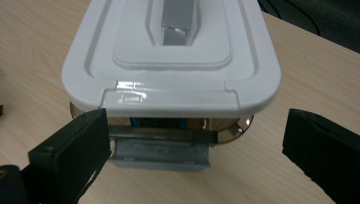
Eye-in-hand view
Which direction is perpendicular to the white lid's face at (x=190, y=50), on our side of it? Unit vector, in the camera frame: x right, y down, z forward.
[0.00, -0.51, -0.86]

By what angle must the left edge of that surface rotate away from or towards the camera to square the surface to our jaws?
0 degrees

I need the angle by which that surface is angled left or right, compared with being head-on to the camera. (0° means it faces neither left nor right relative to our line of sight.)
Right by 4 degrees

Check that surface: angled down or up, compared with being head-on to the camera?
Up

